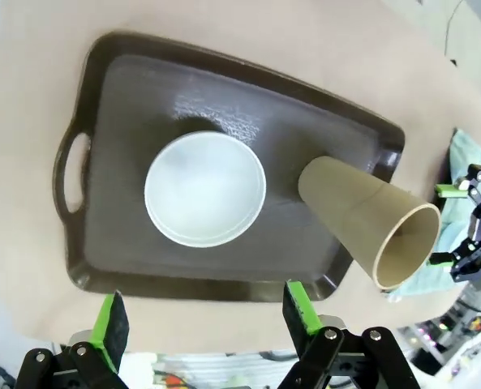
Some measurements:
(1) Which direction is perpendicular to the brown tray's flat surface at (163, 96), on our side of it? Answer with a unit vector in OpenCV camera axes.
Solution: x=0.29, y=0.41, z=-0.86
